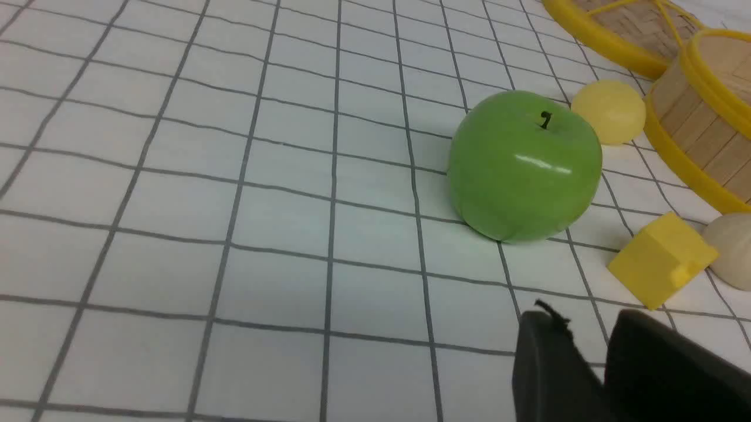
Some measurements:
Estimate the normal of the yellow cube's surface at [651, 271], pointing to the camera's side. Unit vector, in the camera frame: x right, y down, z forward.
(-0.74, 0.28, -0.62)
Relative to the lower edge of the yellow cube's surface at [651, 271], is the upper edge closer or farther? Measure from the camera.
Closer.
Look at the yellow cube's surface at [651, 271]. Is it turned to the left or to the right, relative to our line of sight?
Left.
